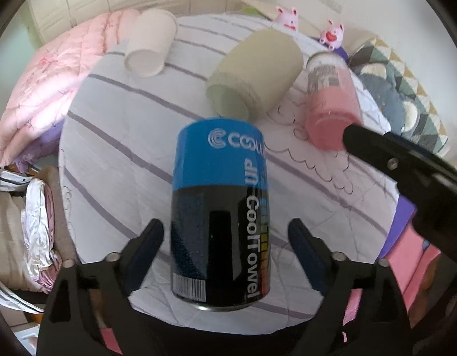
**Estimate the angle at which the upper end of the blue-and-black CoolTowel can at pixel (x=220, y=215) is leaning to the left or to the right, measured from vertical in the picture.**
0 degrees.

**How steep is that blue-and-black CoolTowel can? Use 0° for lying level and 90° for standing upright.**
2 degrees.

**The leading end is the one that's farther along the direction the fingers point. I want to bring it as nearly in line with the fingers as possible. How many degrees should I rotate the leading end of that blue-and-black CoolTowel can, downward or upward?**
Turn it down by 56 degrees.

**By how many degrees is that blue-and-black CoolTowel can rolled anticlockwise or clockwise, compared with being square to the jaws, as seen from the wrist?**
Anticlockwise by 1 degree.

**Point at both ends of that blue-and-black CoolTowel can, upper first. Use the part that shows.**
(x=220, y=118) and (x=221, y=310)

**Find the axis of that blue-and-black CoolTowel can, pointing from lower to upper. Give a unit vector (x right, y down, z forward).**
[-0.01, -0.96, 0.29]

